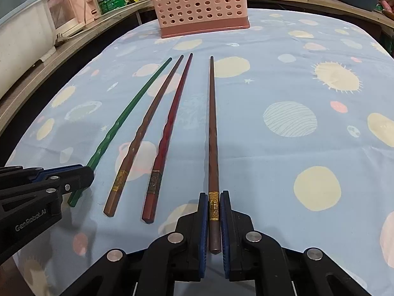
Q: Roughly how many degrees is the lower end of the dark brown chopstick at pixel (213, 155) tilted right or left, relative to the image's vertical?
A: right by 1°
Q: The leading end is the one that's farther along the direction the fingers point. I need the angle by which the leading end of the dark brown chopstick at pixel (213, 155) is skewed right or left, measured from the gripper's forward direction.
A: left by 2°
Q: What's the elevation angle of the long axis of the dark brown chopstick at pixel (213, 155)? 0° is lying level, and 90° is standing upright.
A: 1°
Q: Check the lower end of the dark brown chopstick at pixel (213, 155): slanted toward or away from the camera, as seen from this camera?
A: toward the camera
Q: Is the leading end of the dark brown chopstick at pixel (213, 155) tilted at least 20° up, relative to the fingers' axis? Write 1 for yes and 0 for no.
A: 1
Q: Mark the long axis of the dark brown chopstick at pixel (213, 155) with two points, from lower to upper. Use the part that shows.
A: (215, 254) and (211, 56)
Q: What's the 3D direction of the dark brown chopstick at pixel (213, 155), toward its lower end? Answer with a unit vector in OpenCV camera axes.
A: (-0.04, 0.77, -0.64)
